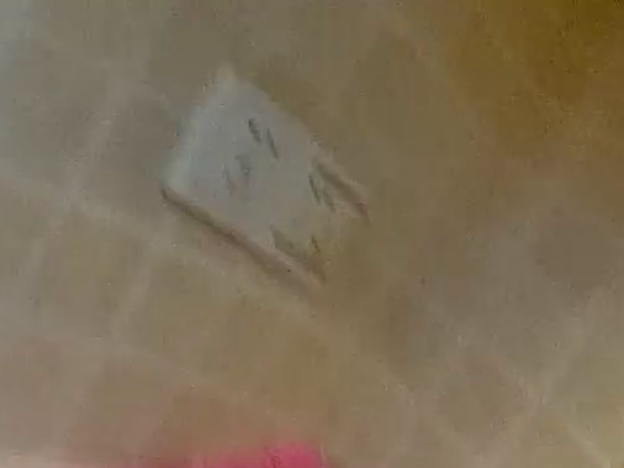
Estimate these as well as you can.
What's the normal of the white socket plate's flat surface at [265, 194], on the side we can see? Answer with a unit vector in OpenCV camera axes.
x=0.69, y=0.45, z=-0.56
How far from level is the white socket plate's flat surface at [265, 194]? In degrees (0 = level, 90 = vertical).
90°
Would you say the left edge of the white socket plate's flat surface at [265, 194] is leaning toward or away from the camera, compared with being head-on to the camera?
Toward
